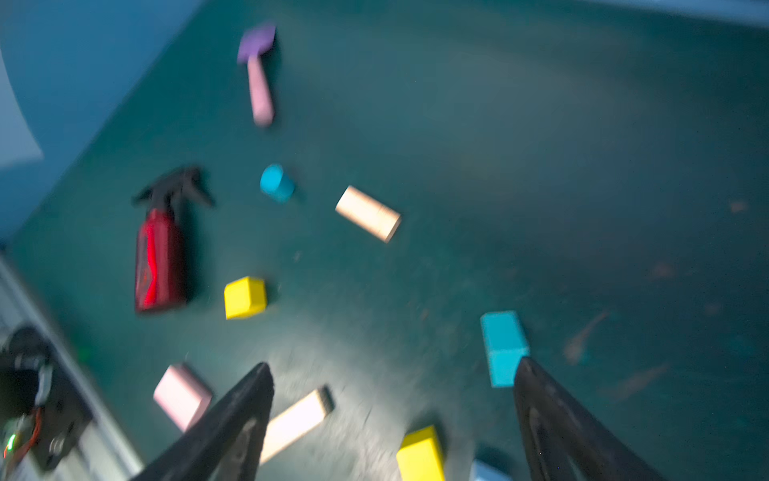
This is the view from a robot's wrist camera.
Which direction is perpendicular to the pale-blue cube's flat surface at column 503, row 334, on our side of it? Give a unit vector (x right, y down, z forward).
x=-0.22, y=-0.85, z=-0.47
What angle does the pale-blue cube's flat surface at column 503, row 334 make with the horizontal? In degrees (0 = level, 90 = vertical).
45 degrees
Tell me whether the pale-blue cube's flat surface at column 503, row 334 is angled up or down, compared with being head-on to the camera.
Up
